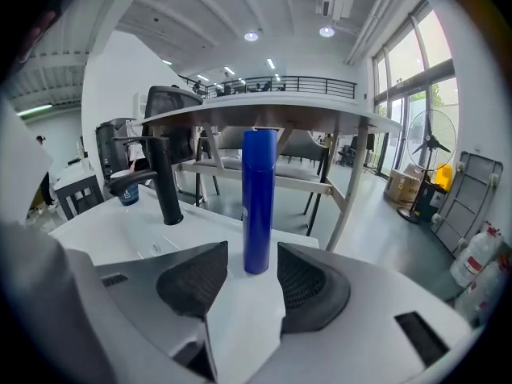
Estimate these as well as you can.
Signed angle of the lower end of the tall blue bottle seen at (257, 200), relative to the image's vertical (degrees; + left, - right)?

2

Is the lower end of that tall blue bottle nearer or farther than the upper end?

Farther

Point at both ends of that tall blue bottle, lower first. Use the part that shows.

(255, 274) and (259, 128)

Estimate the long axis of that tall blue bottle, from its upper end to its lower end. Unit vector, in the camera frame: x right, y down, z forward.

x=-0.02, y=0.93, z=0.38

